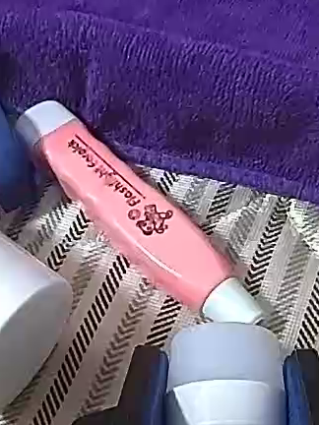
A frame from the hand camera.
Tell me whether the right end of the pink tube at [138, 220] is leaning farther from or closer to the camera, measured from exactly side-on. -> Closer to the camera
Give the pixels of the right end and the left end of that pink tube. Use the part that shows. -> [251, 329] and [29, 108]
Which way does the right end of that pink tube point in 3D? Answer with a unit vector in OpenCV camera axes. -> [0.64, 0.61, -0.47]
